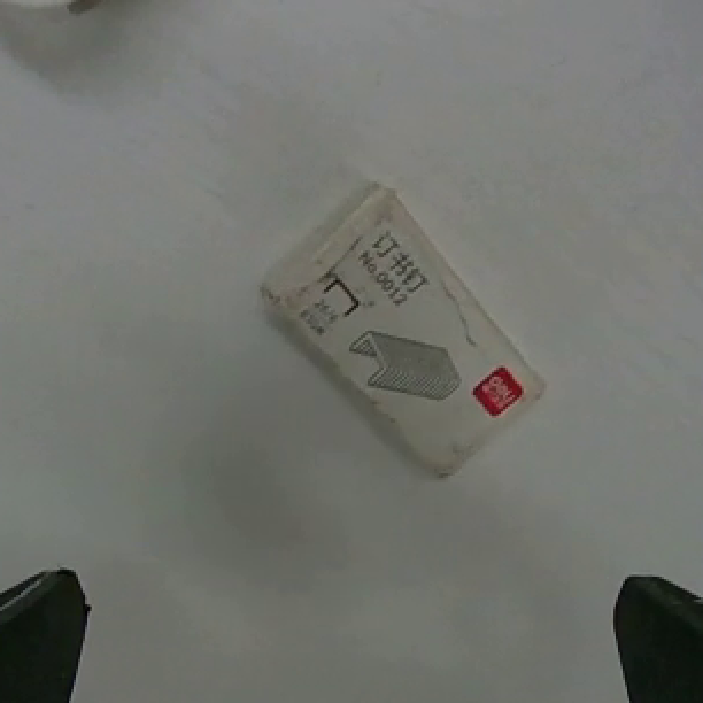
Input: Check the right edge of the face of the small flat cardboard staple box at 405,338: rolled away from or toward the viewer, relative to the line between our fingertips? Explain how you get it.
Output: Normal (right, down, forward): (0.21, 0.32, -0.92)
Line between the fingertips: (1.00, -0.01, -0.01)
Result: away from the viewer
